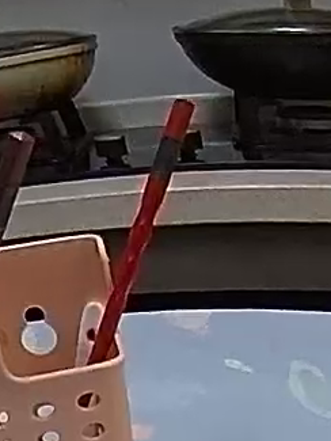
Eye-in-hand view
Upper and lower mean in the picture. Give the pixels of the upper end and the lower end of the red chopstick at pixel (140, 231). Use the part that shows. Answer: (186, 99) and (93, 365)
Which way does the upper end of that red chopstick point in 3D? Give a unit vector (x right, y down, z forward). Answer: x=0.34, y=-0.93, z=0.10
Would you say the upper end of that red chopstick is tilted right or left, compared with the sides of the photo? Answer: Right.
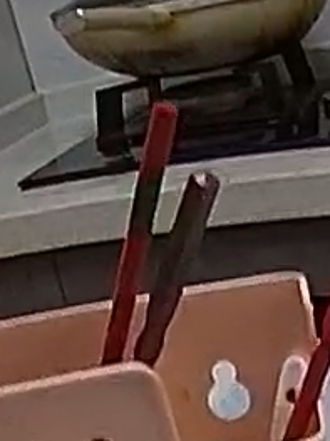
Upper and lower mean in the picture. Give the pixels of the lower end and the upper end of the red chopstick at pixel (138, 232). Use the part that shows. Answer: (110, 365) and (167, 100)
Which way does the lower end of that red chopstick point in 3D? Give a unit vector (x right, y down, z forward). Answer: x=-0.21, y=0.95, z=0.24
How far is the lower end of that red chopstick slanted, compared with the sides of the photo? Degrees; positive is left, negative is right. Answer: 12
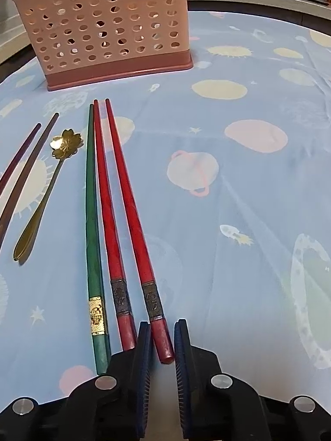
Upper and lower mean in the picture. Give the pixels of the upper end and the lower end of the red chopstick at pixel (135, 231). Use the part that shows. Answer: (107, 99) and (168, 363)
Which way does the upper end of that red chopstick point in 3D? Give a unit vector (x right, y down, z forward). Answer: x=-0.24, y=-0.78, z=0.58
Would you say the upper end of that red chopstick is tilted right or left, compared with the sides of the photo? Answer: Left.
